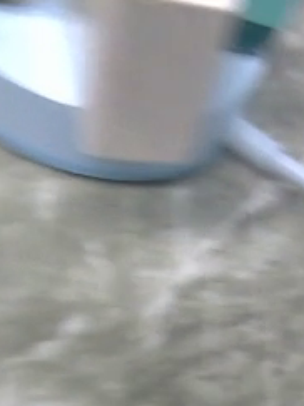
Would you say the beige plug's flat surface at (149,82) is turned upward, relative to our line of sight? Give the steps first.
Normal (right, down, forward): (0.03, 0.82, -0.57)
Result: no
